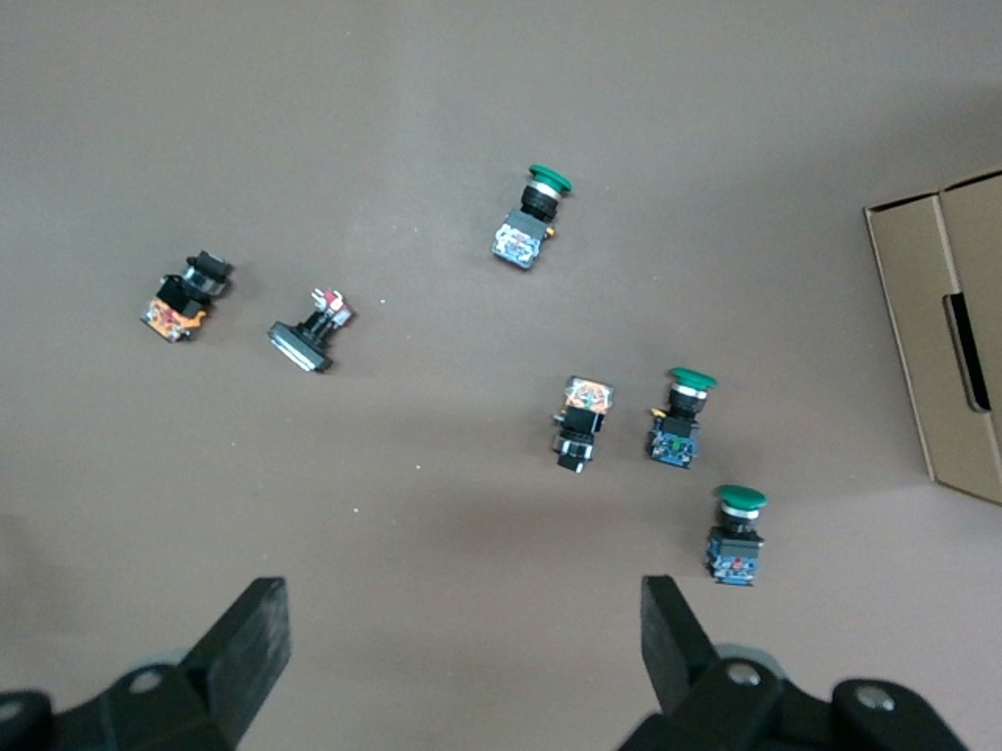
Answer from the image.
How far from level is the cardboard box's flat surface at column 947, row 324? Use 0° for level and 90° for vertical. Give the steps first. Normal (right, down, forward): [-0.96, 0.28, 0.03]
Up: [-0.04, 0.09, -1.00]
Result: 88°
